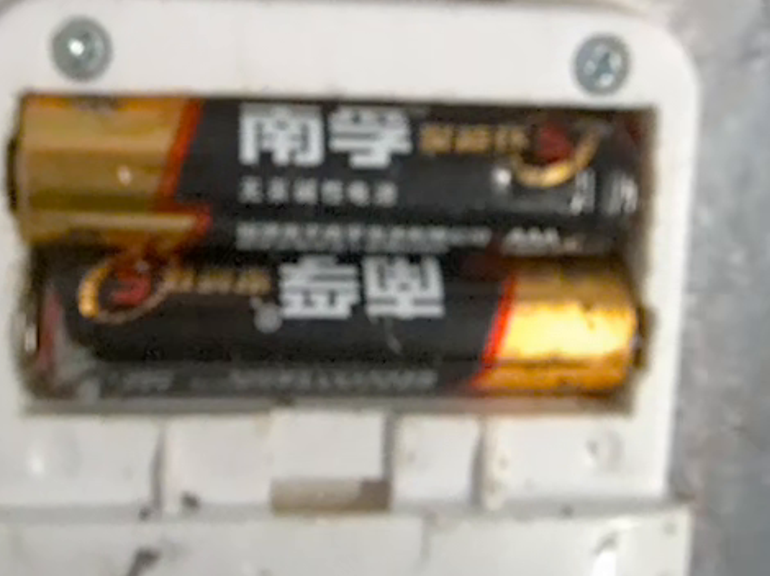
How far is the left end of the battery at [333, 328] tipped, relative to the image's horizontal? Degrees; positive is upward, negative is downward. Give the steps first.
Ends: left [30, 329]; right [641, 327]
Result: 0
